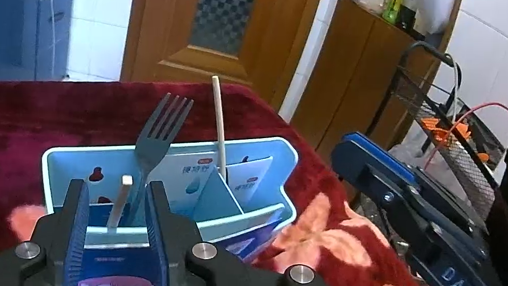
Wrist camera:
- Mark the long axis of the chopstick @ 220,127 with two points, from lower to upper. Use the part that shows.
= 223,180 and 215,75
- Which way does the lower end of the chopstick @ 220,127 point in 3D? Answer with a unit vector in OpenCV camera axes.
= [0.02, 0.88, 0.48]
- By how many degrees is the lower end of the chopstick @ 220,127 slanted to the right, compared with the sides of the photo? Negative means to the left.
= 4
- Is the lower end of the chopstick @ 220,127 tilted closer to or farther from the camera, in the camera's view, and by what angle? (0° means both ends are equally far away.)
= 26° farther from the camera
